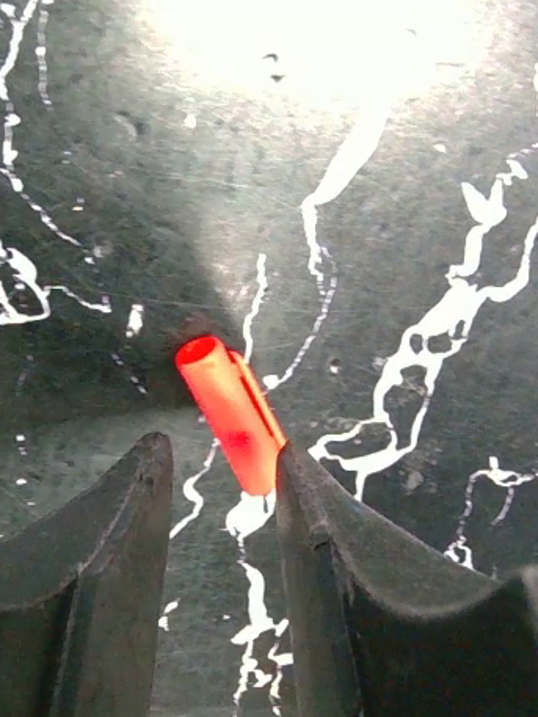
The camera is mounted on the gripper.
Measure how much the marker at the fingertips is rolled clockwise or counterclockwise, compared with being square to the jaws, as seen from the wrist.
Counterclockwise by 26 deg

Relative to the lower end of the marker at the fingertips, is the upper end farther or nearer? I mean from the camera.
Nearer

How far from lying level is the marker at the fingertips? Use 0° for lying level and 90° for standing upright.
8 deg

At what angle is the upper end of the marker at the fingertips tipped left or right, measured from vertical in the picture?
Left by 26 deg

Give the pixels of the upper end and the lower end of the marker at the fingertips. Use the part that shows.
[199, 336] and [274, 491]

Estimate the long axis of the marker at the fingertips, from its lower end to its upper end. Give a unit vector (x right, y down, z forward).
(-0.38, -0.85, -0.38)

